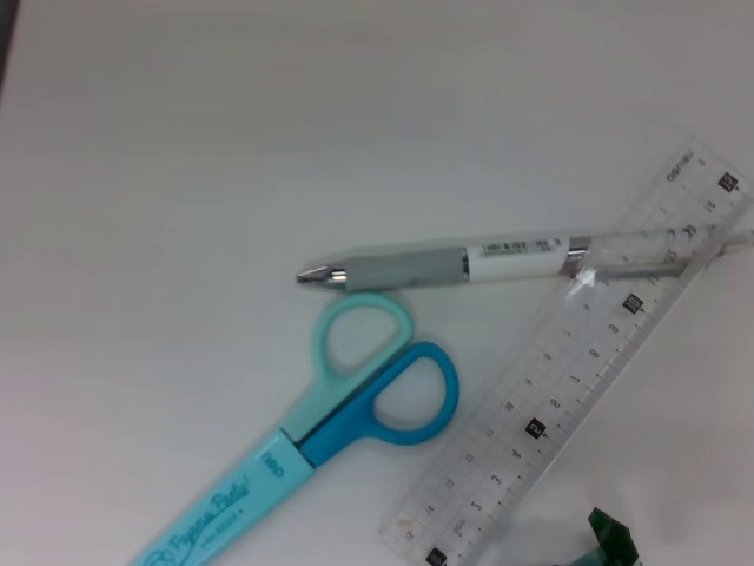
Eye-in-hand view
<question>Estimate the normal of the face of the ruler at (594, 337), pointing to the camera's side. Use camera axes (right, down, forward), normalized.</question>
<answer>[-0.01, -0.22, -0.98]</answer>
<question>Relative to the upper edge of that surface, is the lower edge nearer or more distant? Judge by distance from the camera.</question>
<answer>Nearer</answer>
